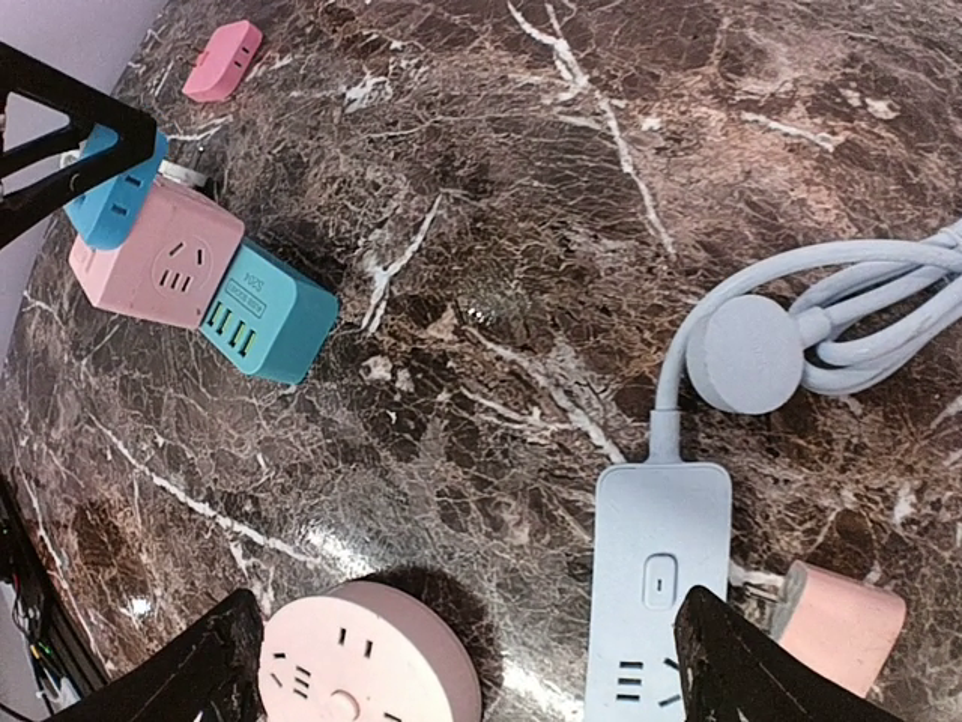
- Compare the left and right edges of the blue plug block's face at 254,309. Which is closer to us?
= right
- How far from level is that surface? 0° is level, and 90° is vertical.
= 1°
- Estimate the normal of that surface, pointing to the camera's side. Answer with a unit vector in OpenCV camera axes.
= x=-0.35, y=-0.14, z=-0.93
